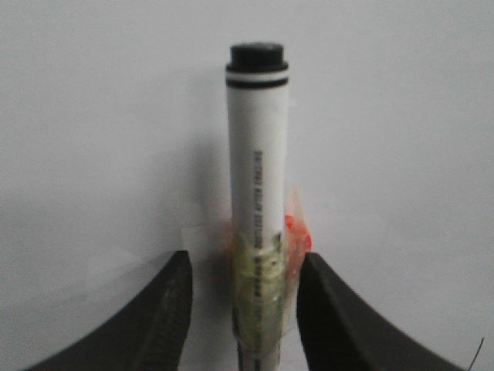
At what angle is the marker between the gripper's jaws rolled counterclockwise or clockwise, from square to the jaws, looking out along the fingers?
3° CCW

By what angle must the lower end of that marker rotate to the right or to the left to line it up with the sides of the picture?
0°

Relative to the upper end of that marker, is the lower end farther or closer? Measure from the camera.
farther

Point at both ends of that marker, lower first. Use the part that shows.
(257, 370) and (257, 42)

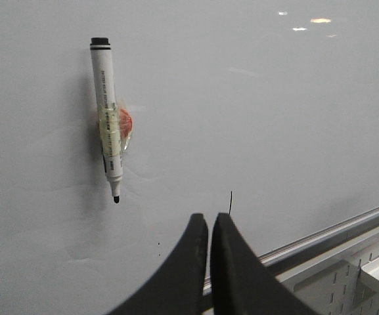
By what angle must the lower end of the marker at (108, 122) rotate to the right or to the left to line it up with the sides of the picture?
turn it 6° left

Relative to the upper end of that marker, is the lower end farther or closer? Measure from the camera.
farther

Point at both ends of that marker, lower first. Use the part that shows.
(116, 203) and (99, 37)

